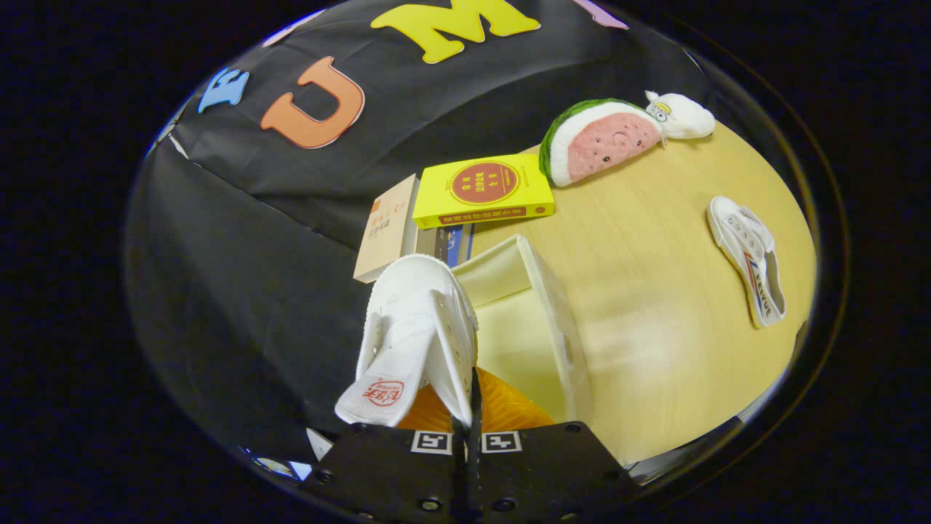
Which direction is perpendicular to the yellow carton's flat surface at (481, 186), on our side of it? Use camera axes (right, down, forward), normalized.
[-0.20, -0.44, -0.87]
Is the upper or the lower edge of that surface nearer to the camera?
lower
